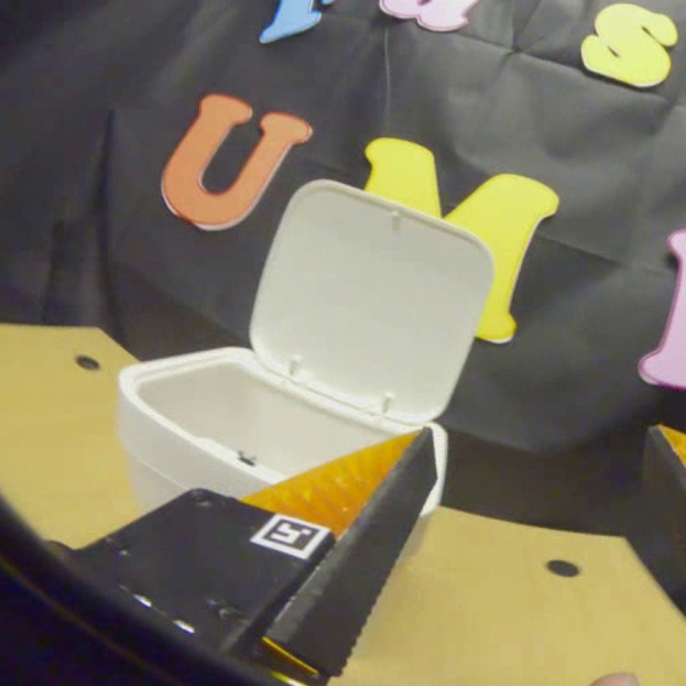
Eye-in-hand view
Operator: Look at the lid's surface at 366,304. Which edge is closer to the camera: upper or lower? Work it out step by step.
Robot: Normal (right, down, forward): (-0.32, 0.26, -0.91)
Result: the upper edge
